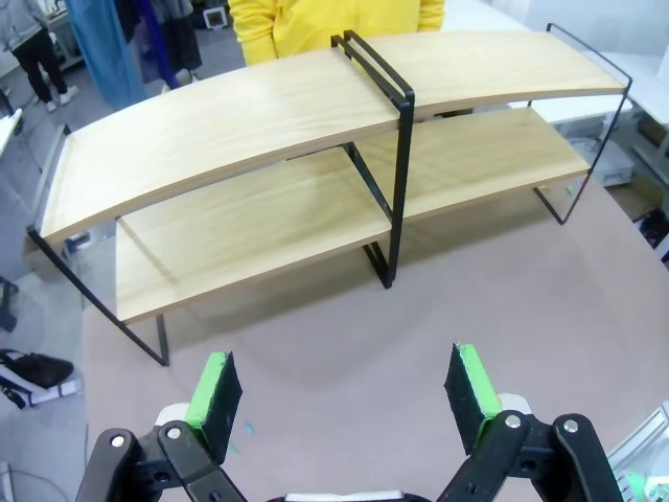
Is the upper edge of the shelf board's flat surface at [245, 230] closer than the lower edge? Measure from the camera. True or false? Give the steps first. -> Normal (right, down, forward): (-0.06, -0.59, -0.80)
Result: false
